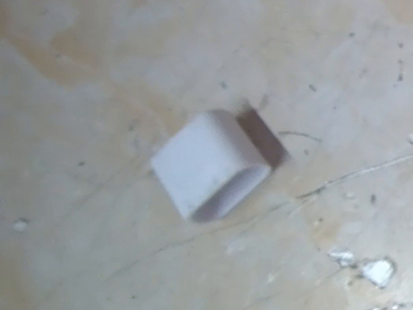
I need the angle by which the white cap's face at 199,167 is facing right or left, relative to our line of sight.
left by 49 degrees
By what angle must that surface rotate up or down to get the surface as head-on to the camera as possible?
turn it down by 8 degrees
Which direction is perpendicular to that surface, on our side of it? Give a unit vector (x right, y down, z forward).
x=-0.74, y=-0.11, z=-0.66
